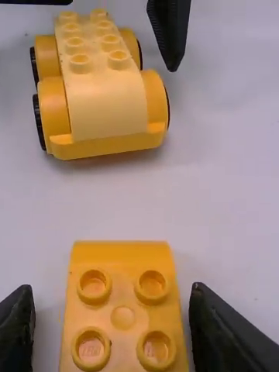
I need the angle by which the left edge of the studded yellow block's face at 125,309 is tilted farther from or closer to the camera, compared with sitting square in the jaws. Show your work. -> Normal (right, down, forward): (0.06, -0.62, -0.78)
Line between the fingertips: (1.00, -0.01, 0.08)
Result: 0°.
